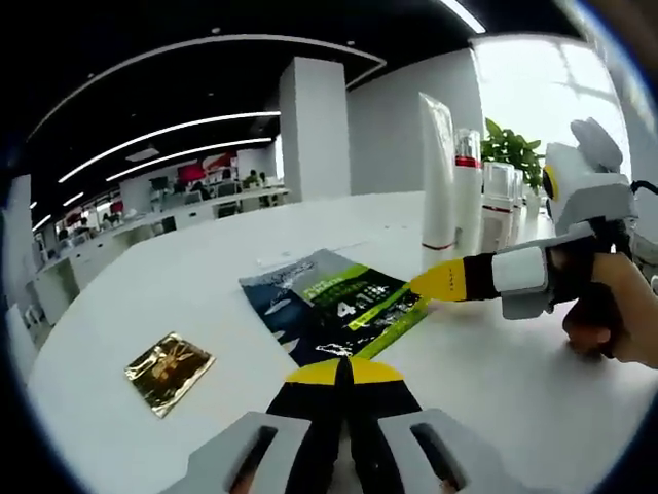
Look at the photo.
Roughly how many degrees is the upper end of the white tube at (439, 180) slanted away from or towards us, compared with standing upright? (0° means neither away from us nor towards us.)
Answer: 1° away from us
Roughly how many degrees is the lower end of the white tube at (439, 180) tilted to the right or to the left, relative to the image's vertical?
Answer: 1° to the right
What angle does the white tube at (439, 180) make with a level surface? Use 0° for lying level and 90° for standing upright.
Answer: 88°
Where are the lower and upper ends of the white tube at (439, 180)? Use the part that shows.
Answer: (435, 270) and (432, 92)
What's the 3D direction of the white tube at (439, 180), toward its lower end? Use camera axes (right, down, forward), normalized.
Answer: [0.08, 0.95, 0.30]
